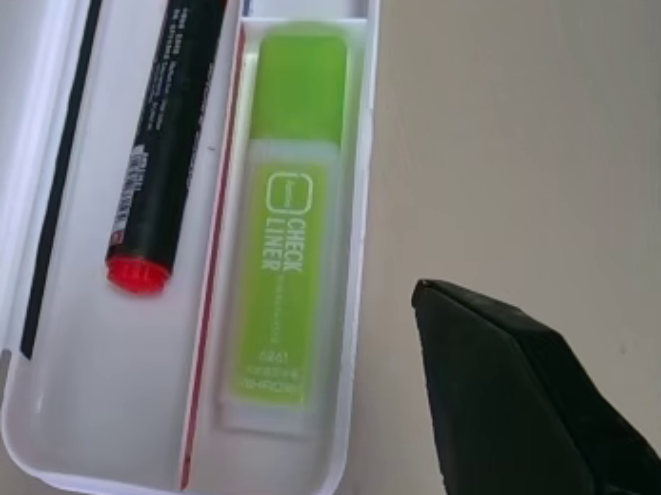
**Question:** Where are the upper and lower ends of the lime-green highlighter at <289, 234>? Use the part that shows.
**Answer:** <302, 31> and <276, 433>

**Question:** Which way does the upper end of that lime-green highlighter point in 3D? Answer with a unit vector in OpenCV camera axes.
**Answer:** x=0.04, y=-0.95, z=0.31

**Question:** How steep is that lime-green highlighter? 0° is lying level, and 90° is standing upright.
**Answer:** 2 degrees

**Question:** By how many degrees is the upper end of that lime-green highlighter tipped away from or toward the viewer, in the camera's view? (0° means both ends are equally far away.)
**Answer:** 20 degrees away

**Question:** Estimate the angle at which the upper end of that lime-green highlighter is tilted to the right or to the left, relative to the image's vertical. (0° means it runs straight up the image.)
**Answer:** 4 degrees right

